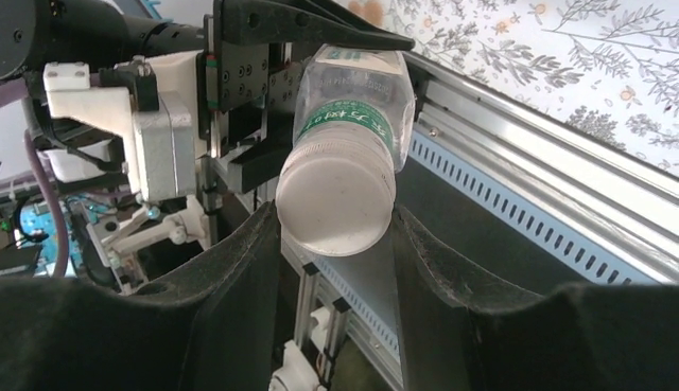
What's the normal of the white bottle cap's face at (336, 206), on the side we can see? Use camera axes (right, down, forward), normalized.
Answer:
(-0.10, 0.33, -0.94)
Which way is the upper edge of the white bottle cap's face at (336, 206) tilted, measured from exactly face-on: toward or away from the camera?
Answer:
Toward the camera.
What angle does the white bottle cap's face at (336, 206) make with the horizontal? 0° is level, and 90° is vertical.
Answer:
48 deg.
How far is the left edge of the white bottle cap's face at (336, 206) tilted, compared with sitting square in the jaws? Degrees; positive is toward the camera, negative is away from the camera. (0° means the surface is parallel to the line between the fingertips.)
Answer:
-5
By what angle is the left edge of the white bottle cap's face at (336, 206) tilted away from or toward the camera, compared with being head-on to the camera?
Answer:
7 deg away from the camera.
